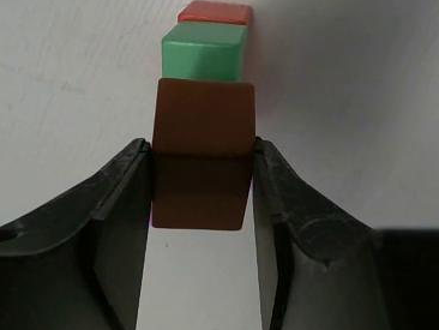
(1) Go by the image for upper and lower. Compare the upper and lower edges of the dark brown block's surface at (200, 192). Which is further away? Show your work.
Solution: Normal (right, down, forward): [0.02, 0.75, -0.67]
Result: lower
